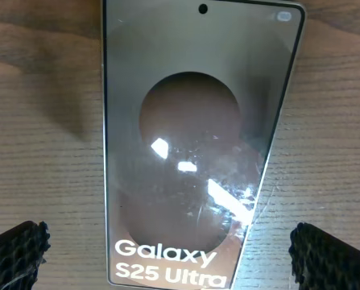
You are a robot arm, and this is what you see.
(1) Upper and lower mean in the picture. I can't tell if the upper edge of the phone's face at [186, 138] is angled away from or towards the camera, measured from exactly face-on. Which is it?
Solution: towards
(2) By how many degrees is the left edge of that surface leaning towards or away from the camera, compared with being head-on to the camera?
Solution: 1 degree towards
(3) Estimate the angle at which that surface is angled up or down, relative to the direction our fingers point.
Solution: 2 degrees up
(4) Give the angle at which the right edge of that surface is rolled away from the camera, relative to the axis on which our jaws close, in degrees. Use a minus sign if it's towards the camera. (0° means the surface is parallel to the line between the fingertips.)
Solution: -2
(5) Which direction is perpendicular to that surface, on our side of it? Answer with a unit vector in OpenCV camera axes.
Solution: (-0.01, 0.41, -0.91)
